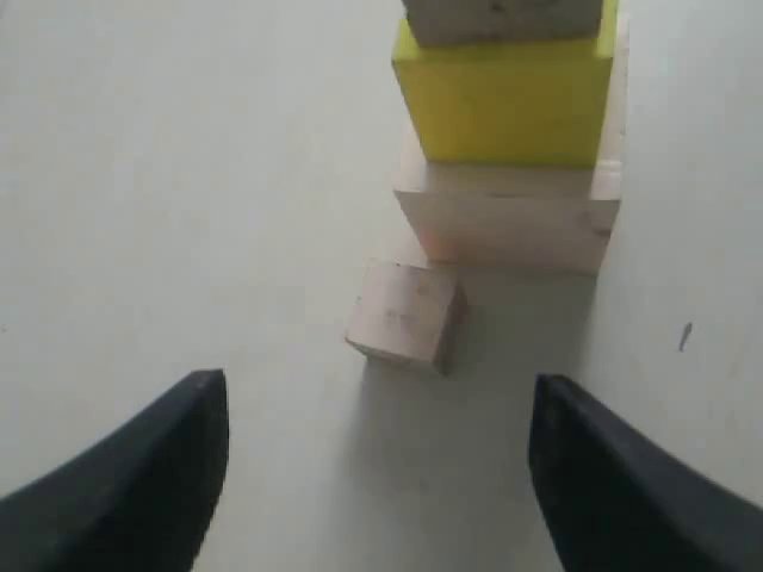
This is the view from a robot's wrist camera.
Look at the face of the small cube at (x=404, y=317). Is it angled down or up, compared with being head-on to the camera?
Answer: up
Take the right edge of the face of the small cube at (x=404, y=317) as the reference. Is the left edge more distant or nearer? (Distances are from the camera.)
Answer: more distant
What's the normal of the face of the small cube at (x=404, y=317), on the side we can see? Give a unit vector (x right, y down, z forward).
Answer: x=-0.24, y=-0.31, z=-0.92
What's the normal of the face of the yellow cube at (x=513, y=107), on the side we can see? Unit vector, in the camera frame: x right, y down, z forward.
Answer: x=-0.19, y=0.94, z=-0.27
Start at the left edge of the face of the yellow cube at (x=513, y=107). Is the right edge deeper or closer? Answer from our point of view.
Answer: closer
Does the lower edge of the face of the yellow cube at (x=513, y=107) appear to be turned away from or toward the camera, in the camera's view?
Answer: away
